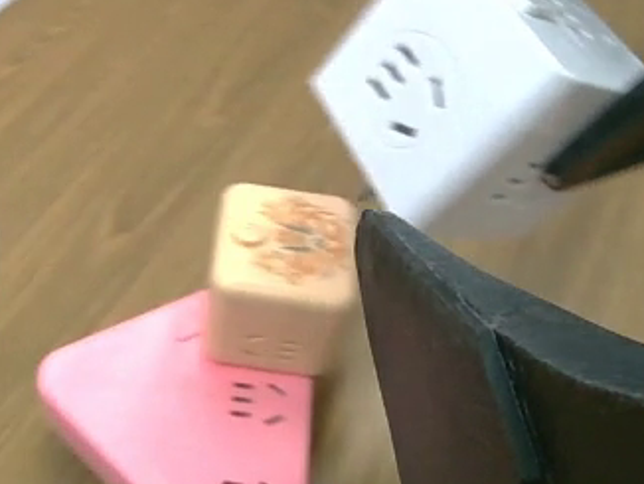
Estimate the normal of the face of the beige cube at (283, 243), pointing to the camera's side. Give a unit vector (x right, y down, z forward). x=0.17, y=-0.59, z=-0.79
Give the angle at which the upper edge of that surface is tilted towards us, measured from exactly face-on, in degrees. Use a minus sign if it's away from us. -36
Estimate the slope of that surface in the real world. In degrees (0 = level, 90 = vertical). 12 degrees
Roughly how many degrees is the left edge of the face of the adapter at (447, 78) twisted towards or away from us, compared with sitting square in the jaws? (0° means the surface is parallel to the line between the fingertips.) away by 53 degrees
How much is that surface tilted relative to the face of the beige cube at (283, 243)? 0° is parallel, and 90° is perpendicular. 64 degrees
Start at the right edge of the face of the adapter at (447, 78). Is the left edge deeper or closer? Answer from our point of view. deeper
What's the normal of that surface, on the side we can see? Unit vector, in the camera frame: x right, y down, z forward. x=-0.71, y=0.02, z=-0.71
